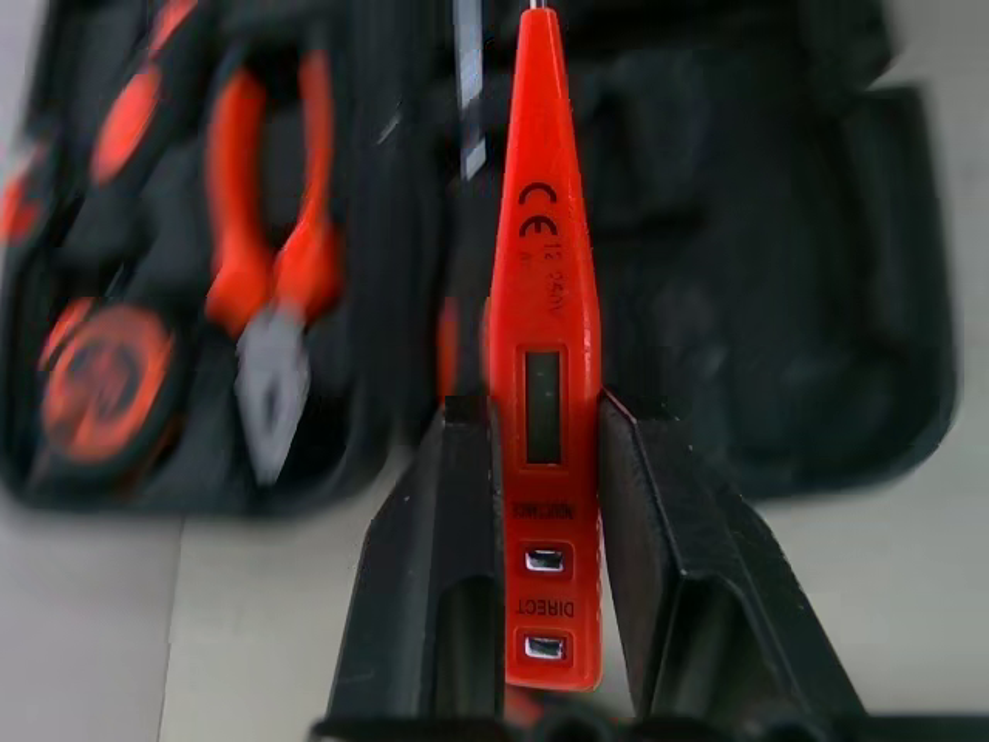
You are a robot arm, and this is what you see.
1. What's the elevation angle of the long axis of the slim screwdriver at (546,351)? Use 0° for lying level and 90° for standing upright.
11 degrees.
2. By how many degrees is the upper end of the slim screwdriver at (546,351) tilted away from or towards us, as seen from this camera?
3 degrees away.
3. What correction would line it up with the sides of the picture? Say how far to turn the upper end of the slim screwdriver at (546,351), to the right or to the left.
Turn it 2 degrees right.
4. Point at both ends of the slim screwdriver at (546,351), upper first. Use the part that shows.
(537,0) and (555,690)
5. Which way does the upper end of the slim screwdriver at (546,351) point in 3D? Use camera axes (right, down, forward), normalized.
[-0.03, -1.00, 0.01]
